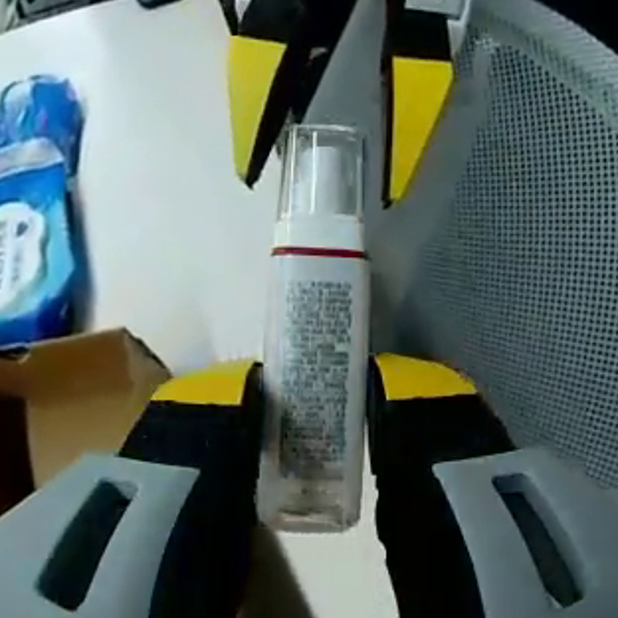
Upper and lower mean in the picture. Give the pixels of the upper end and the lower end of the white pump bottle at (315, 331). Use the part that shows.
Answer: (324, 124) and (305, 533)
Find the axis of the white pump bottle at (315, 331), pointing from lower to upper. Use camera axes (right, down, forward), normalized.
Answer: x=0.05, y=-0.98, z=0.17
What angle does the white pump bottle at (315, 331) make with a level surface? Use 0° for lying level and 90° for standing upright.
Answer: 14 deg
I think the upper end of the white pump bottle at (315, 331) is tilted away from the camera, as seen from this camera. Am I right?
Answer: Yes
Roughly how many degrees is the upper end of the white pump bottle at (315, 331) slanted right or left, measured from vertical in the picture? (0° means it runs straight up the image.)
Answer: 3 deg right
